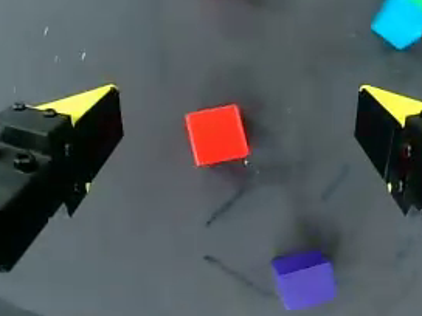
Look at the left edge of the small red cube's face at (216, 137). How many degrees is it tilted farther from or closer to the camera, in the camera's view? 1 degree farther from the camera
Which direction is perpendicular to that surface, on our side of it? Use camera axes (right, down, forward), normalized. (-0.04, 0.05, -1.00)
